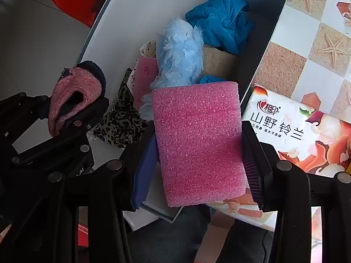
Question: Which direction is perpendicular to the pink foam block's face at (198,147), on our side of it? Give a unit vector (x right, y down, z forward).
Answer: (-0.09, 0.18, -0.98)

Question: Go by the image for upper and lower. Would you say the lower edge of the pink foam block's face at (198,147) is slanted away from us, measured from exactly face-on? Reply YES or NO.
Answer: YES

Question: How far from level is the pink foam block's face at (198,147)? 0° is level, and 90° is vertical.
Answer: 15°

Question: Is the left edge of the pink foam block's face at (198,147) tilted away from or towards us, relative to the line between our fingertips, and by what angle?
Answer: Towards by 2°

